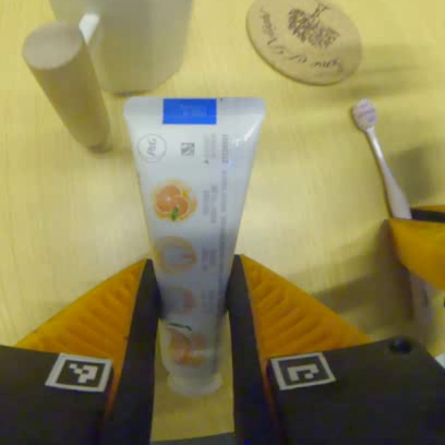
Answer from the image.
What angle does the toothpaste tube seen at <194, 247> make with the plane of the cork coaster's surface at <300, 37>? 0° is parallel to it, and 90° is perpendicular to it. 40 deg
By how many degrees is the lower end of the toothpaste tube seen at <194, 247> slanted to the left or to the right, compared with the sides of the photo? 0 deg
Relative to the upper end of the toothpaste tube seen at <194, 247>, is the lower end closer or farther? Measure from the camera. farther
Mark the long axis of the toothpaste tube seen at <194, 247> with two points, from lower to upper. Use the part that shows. <194, 396> and <194, 95>
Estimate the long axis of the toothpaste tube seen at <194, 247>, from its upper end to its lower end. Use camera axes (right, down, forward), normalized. x=-0.04, y=0.80, z=0.60
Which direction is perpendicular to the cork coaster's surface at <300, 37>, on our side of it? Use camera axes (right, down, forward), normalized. x=0.16, y=-0.06, z=-0.99
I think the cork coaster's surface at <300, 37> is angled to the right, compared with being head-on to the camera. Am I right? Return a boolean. true
